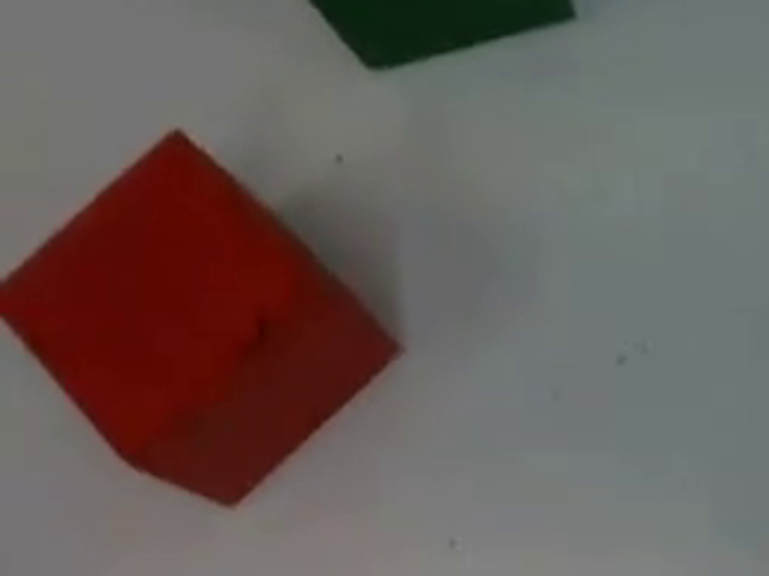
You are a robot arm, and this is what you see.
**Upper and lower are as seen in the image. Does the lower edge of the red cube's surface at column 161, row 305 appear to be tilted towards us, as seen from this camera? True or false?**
True.

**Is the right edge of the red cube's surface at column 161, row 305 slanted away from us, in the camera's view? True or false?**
False.

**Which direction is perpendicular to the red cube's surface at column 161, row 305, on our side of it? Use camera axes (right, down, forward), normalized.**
[-0.34, -0.30, -0.89]

